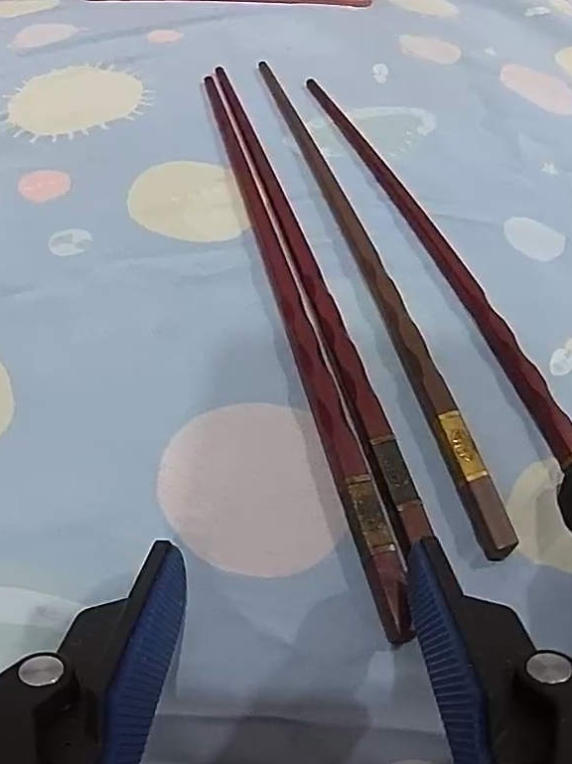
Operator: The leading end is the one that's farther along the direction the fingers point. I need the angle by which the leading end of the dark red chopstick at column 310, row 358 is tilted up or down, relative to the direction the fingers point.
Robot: 41 degrees up
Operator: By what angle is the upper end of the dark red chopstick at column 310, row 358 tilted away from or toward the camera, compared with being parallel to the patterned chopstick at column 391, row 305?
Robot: 1 degree away
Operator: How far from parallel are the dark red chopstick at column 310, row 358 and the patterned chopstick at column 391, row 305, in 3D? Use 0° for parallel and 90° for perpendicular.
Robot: 1 degree
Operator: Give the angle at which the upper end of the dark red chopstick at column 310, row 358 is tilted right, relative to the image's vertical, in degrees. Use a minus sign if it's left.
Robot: -20
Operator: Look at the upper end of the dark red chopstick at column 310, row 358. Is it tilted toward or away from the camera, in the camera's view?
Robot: away
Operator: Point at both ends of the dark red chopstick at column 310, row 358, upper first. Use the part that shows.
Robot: column 207, row 78 and column 409, row 640
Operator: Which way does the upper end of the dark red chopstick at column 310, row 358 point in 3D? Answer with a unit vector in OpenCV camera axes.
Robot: [-0.26, -0.80, 0.55]
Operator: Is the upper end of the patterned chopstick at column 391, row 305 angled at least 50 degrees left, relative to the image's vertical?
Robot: no
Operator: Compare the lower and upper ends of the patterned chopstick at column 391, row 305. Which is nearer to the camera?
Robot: lower
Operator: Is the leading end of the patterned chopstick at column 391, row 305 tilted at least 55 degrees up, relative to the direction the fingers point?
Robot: no
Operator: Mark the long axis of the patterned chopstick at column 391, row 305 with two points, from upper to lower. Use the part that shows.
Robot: column 260, row 62 and column 505, row 557
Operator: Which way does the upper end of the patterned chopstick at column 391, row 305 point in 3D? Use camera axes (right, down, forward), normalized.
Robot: [-0.27, -0.80, 0.54]
